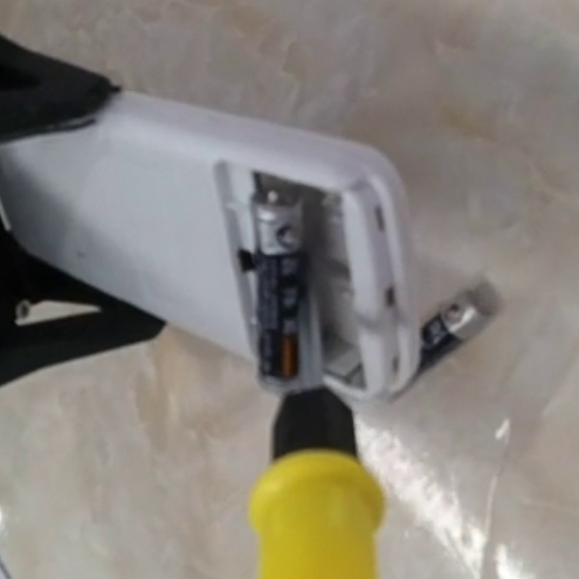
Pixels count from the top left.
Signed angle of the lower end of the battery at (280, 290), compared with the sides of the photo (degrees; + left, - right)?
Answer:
1
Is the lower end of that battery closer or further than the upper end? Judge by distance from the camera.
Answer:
Further.
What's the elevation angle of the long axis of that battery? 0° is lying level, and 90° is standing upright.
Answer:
24 deg.
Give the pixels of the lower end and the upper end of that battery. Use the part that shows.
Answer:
(279, 392) and (282, 190)
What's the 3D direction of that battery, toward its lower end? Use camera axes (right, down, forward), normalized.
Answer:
x=-0.02, y=0.90, z=0.44
